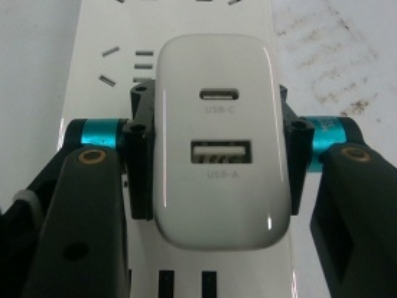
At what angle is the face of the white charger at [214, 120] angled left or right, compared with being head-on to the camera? Right by 5 deg
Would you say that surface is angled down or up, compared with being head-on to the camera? Up
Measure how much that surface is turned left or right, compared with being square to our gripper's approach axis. Left by 2 deg
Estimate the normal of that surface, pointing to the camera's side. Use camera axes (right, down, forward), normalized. [0.03, -0.26, -0.96]
